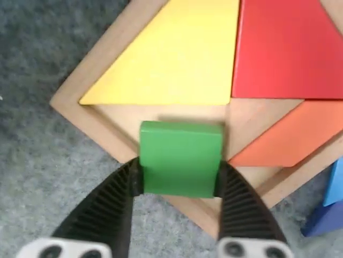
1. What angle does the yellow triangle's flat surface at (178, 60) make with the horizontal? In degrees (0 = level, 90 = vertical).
1 degree
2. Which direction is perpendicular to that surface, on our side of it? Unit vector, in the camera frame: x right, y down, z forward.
x=-0.02, y=0.36, z=-0.93
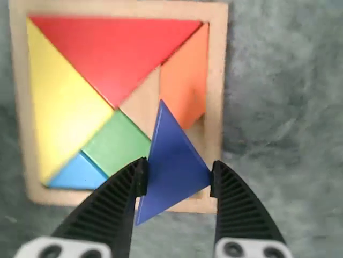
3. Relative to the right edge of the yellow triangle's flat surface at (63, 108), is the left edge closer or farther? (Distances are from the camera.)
Farther
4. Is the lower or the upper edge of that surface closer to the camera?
The upper edge
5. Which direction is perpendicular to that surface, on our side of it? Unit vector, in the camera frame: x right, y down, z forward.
x=-0.10, y=0.20, z=-0.98
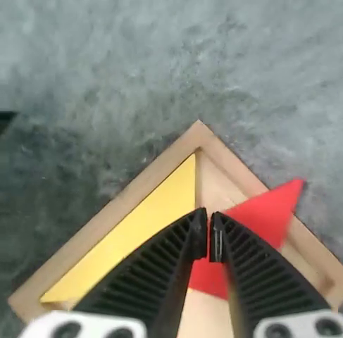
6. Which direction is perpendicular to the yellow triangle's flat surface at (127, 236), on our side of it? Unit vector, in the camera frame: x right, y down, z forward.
x=-0.01, y=-0.09, z=-1.00
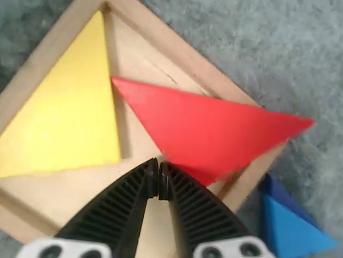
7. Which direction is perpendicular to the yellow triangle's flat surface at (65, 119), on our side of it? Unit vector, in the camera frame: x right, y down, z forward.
x=0.08, y=0.09, z=-0.99
